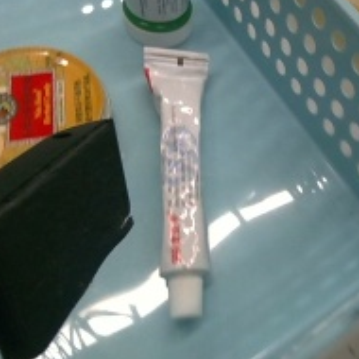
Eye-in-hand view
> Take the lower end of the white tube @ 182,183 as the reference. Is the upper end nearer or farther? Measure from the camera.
farther
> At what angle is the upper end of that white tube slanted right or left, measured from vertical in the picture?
2° left
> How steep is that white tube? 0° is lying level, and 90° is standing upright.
2°
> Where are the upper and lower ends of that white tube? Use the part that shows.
178,49 and 186,319
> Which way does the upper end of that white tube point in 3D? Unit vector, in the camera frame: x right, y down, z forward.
(-0.02, -0.89, 0.45)
